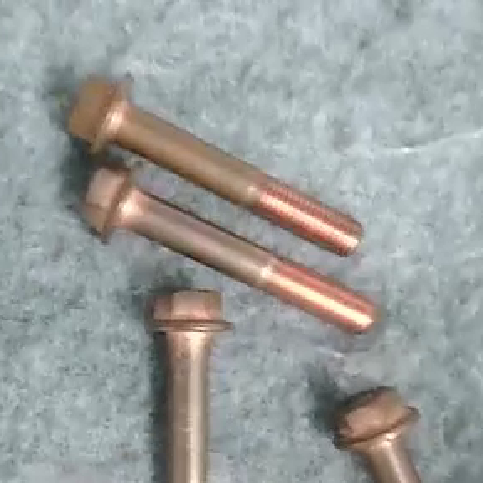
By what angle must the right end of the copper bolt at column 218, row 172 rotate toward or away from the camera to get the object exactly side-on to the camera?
Turn it 4 degrees toward the camera
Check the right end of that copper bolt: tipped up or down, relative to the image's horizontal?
Down
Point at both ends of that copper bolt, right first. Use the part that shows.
column 357, row 245 and column 76, row 96
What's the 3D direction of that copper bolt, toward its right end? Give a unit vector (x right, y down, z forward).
[0.88, 0.46, 0.13]
